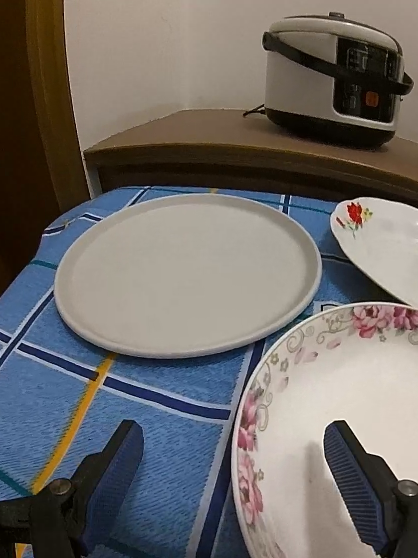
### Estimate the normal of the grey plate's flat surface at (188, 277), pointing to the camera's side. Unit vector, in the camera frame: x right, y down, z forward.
(-0.04, -0.78, -0.62)

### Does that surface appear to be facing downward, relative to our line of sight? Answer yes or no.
no

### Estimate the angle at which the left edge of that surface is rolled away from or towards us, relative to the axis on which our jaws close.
0 degrees

